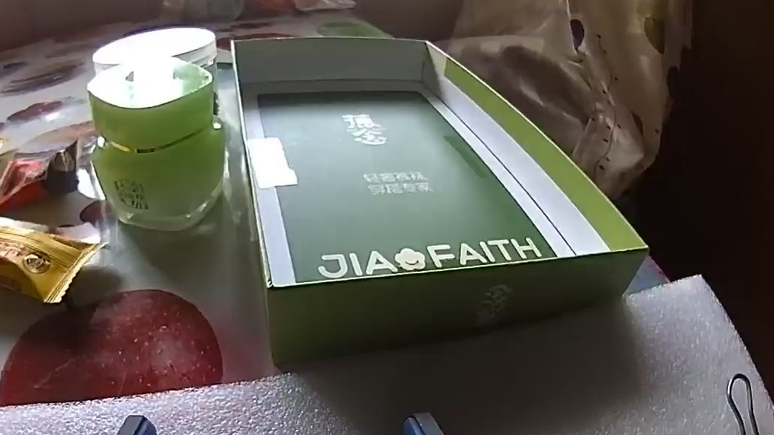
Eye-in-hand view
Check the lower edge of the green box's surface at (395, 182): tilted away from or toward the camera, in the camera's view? Toward
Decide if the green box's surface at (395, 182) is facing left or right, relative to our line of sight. Right
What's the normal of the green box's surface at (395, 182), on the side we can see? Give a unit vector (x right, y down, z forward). [0.14, -0.79, -0.60]
